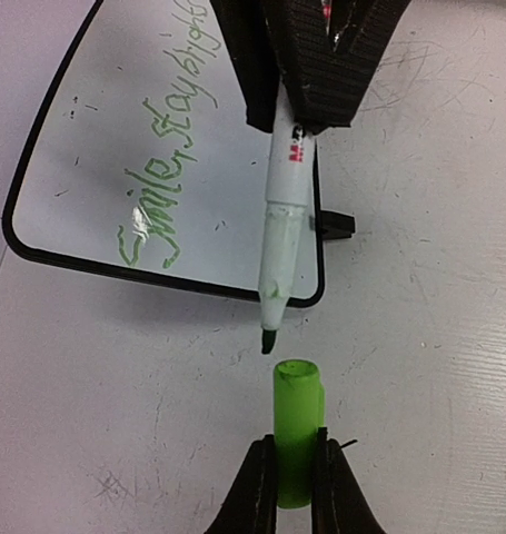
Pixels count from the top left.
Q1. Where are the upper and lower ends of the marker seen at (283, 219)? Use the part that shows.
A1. (299, 85) and (270, 353)

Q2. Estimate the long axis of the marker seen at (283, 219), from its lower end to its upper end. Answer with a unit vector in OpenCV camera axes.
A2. x=0.09, y=-0.97, z=-0.21

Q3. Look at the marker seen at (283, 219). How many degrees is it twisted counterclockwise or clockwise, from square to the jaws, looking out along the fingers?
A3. Clockwise by 7°

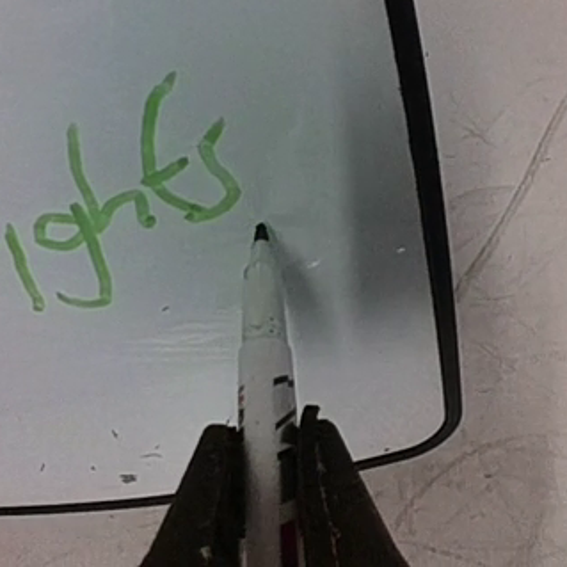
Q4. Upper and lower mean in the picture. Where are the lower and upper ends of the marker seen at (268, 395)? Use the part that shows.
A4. (271, 566) and (265, 224)

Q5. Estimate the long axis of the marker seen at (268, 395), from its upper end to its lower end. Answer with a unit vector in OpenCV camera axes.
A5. x=0.03, y=0.57, z=-0.82

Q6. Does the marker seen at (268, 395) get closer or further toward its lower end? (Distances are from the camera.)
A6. Closer

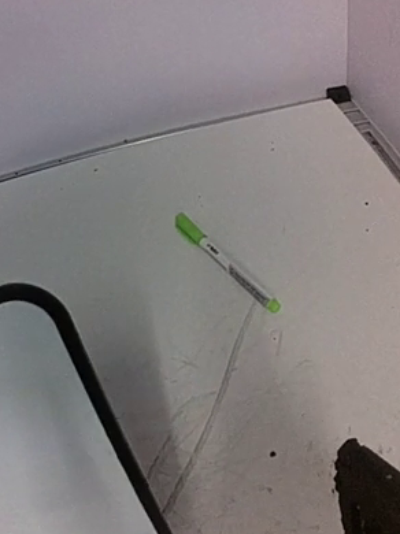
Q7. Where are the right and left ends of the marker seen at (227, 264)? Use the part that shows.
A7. (278, 311) and (175, 217)

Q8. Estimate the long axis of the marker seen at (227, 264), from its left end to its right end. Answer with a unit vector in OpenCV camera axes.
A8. x=0.59, y=0.56, z=-0.59

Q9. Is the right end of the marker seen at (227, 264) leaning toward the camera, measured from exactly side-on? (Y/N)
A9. Y

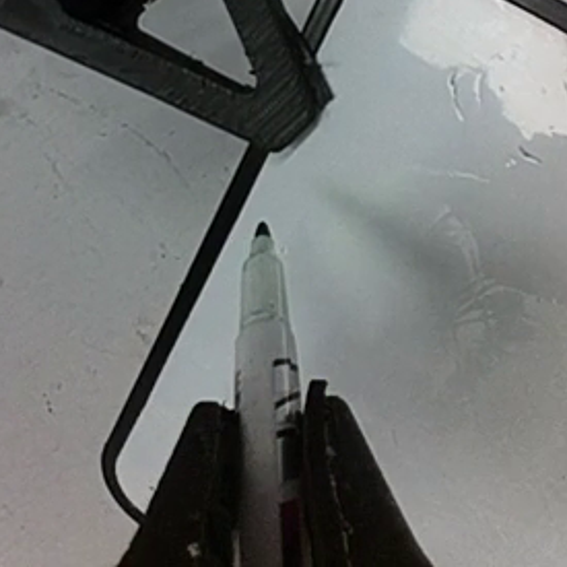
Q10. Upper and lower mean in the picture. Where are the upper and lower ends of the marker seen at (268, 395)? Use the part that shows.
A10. (262, 223) and (276, 566)

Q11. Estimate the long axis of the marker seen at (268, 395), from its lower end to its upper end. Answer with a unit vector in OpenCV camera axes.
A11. x=-0.04, y=-0.51, z=0.86

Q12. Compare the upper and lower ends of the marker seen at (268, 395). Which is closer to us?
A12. The lower end

